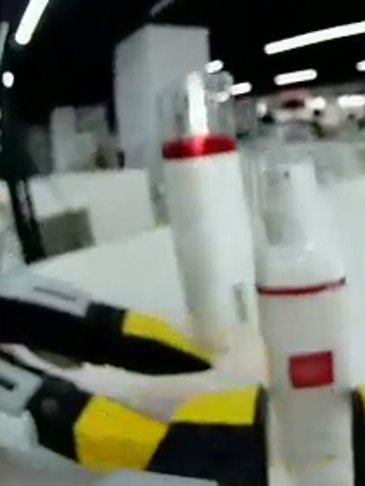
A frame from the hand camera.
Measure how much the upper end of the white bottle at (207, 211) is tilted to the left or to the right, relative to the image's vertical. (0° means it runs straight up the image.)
left by 8°
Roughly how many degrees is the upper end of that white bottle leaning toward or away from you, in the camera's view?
toward by 8°
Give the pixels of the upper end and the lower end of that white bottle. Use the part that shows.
(193, 73) and (230, 349)
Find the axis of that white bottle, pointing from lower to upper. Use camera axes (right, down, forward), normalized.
x=-0.16, y=-0.97, z=-0.19
